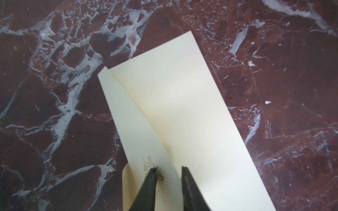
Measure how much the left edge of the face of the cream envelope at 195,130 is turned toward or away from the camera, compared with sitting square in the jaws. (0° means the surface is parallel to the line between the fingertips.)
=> Toward by 2 deg
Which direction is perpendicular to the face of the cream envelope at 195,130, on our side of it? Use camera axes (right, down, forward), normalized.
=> x=0.03, y=-0.12, z=-0.99
